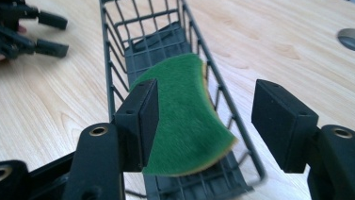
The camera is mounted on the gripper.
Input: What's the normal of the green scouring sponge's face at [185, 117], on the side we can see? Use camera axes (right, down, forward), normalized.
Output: x=-0.45, y=-0.35, z=-0.82
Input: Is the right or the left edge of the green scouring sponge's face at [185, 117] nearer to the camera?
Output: Right.
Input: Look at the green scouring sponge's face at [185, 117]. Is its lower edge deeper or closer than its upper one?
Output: Closer.
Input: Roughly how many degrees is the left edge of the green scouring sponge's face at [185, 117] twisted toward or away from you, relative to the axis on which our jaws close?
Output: 24° away.
